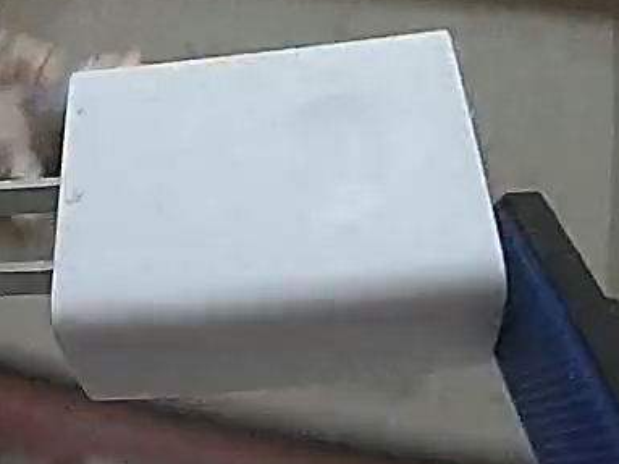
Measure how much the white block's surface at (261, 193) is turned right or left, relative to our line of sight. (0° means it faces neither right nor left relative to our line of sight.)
left by 4°
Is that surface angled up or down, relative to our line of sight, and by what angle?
up by 33°
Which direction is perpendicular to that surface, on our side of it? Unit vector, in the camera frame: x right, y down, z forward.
x=-0.02, y=-0.52, z=-0.86
